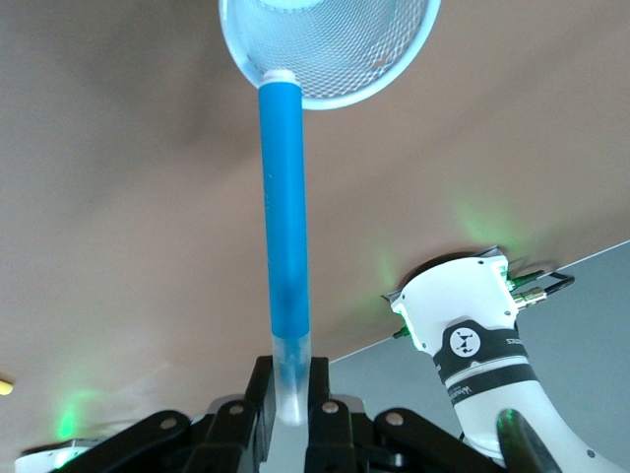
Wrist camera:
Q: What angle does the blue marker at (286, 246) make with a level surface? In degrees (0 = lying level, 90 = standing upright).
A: 43 degrees
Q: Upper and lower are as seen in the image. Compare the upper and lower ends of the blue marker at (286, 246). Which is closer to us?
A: Upper
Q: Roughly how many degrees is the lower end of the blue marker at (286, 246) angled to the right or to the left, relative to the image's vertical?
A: Right by 3 degrees
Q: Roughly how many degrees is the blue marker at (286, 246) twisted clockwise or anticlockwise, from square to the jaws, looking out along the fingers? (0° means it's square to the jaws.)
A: Anticlockwise by 1 degree
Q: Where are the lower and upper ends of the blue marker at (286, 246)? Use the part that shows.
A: (296, 424) and (277, 71)
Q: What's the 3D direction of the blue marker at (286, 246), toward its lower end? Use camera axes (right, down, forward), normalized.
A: [0.04, 0.98, 0.18]
